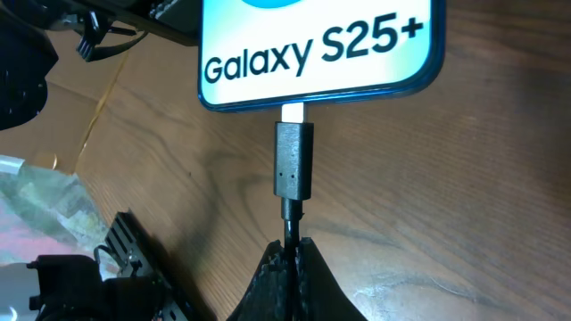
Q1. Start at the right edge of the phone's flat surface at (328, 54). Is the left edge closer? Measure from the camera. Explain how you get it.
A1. Normal (right, down, forward): (-0.46, 0.02, -0.89)
Result: no

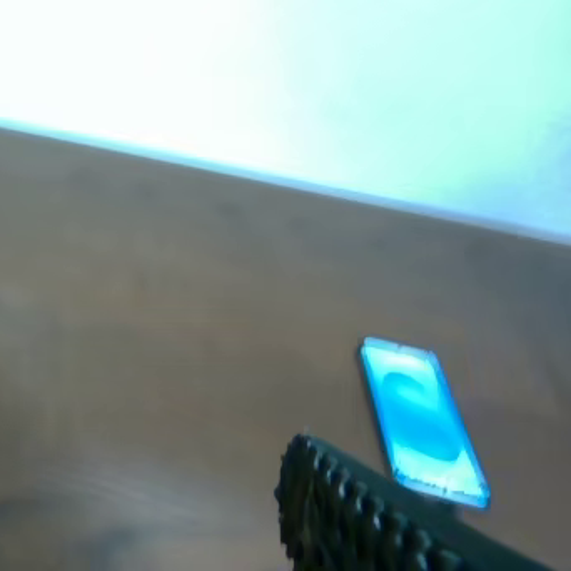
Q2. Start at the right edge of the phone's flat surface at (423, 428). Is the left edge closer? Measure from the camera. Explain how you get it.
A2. Normal (right, down, forward): (0.38, -0.71, -0.59)
Result: yes

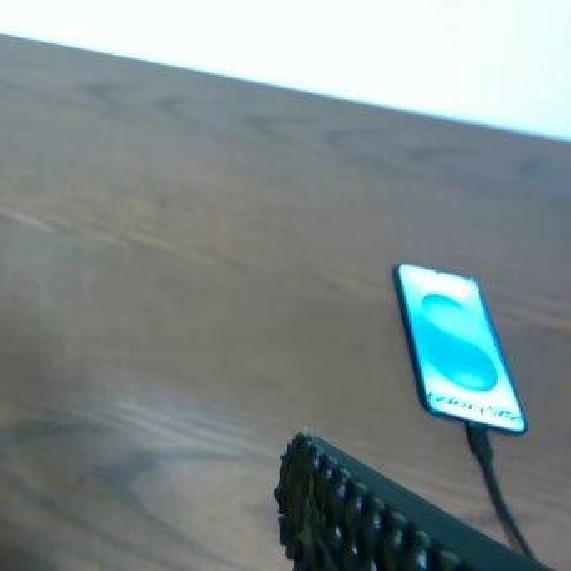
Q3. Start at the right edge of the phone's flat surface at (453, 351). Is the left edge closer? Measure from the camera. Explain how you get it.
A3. Normal (right, down, forward): (0.40, -0.61, -0.68)
Result: yes

